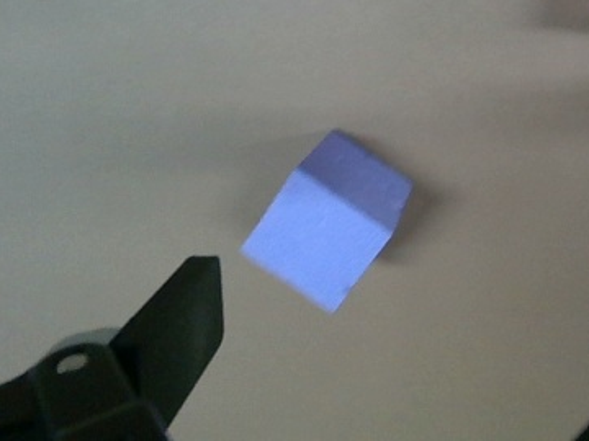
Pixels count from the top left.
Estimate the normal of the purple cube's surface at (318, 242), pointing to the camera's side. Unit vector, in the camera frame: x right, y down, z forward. x=-0.32, y=0.44, z=-0.84
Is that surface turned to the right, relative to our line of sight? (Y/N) N
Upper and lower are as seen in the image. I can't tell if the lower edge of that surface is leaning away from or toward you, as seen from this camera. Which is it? away from me
